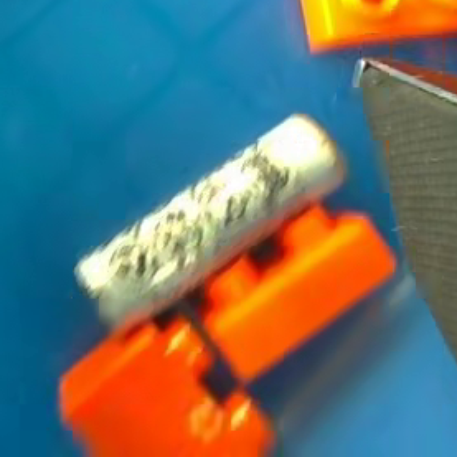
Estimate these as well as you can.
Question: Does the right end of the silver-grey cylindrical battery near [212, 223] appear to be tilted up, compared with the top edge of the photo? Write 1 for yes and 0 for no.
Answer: 1

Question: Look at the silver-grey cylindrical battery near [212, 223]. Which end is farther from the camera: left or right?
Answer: right

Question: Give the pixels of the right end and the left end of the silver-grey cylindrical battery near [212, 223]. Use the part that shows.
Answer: [330, 138] and [94, 306]

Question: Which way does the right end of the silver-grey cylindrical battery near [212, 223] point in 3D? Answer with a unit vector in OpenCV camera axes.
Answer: [0.79, -0.58, 0.19]

